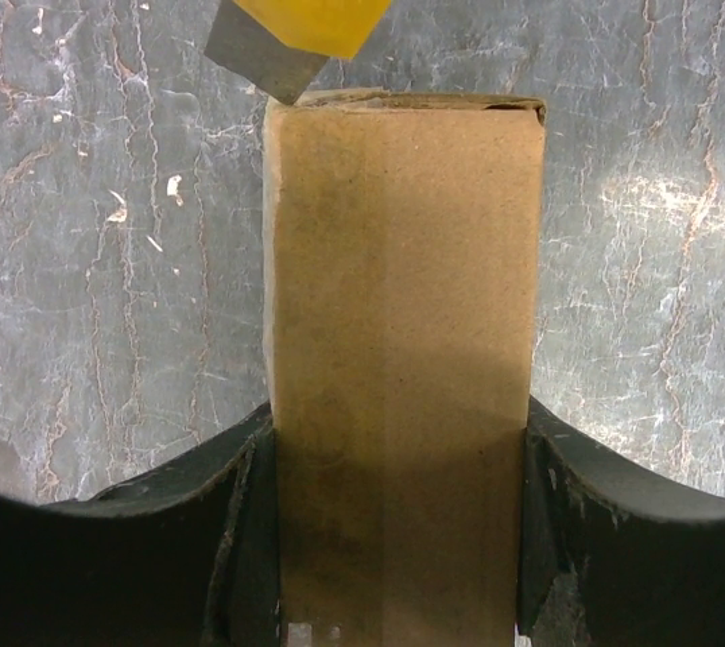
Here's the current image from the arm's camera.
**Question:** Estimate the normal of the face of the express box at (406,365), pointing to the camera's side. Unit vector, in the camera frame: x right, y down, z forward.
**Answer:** (-0.07, 0.17, -0.98)

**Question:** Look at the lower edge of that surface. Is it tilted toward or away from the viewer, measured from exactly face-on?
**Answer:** Away from the viewer

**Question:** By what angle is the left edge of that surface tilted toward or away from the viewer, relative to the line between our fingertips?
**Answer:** Toward the viewer by 1°

